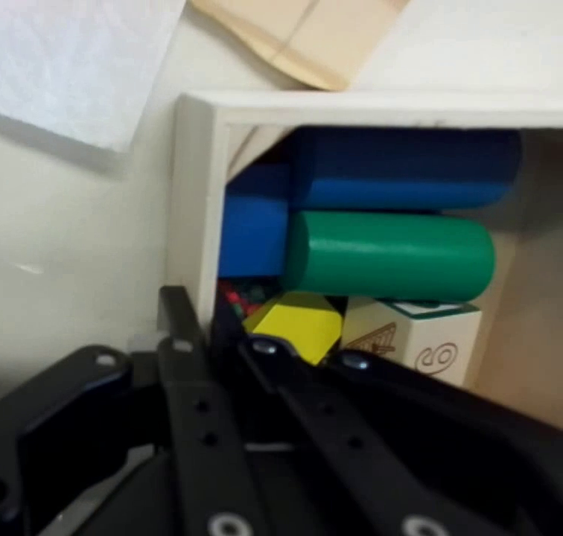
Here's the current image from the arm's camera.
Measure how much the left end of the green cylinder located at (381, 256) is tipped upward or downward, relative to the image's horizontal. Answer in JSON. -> {"direction": "up", "degrees": 4}
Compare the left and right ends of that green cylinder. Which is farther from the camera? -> Right.
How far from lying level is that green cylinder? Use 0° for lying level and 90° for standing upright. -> 1 deg.
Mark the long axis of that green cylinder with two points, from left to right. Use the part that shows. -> (284, 249) and (494, 263)
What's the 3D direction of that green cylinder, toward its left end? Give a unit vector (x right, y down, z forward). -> x=-0.95, y=-0.07, z=-0.32
